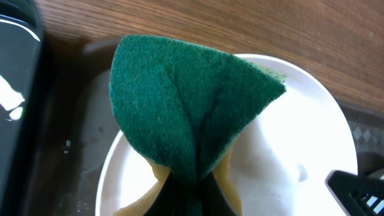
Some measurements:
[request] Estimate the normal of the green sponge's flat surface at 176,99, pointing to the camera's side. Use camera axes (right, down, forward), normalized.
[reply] [-0.06, 0.03, -1.00]
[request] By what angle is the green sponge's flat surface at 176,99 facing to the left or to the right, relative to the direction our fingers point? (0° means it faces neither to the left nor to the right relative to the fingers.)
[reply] left by 4°
